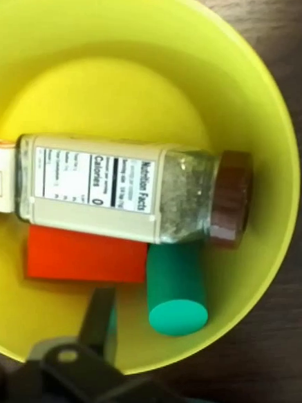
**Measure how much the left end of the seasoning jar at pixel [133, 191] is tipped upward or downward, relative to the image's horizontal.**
Upward by 6 degrees.

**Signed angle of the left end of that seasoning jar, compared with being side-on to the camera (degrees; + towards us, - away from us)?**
-17

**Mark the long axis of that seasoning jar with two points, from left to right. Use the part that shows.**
[14, 178] and [248, 203]

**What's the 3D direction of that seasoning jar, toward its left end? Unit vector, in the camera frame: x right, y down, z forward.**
(-0.97, -0.11, 0.24)

